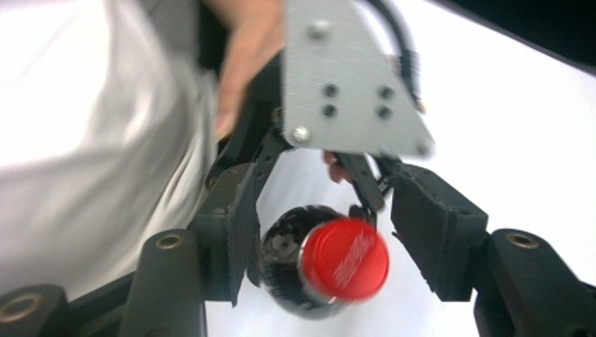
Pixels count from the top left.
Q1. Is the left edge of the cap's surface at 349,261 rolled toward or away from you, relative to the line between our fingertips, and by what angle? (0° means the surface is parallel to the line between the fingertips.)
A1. 7° toward

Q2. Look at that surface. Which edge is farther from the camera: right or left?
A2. right

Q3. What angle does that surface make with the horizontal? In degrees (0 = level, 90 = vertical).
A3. 4°

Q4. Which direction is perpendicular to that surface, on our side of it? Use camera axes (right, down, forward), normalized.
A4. x=0.13, y=-0.26, z=-0.95

